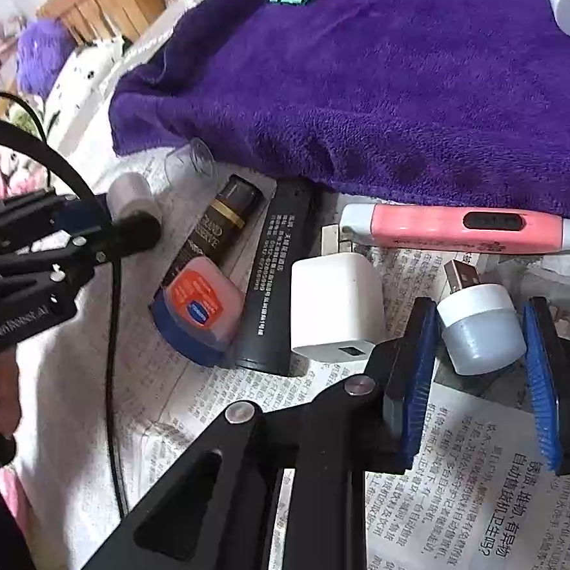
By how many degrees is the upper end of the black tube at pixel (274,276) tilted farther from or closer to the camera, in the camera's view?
17 deg farther from the camera
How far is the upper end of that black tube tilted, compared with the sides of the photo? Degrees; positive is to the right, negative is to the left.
13
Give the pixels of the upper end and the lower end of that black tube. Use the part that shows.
(301,178) and (256,374)
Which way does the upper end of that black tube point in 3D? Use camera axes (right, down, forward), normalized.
x=0.23, y=-0.94, z=0.27
